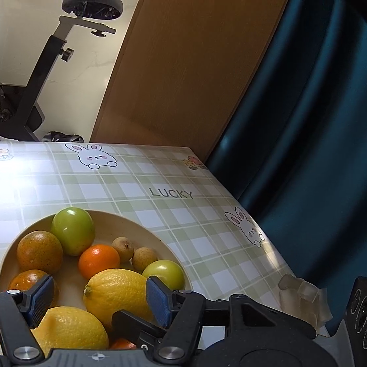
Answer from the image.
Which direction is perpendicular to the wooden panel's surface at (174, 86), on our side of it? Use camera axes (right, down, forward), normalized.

[0.12, 0.58, -0.81]

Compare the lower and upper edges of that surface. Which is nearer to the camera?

The upper edge

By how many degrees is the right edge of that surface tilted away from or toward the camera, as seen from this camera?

8 degrees away from the camera

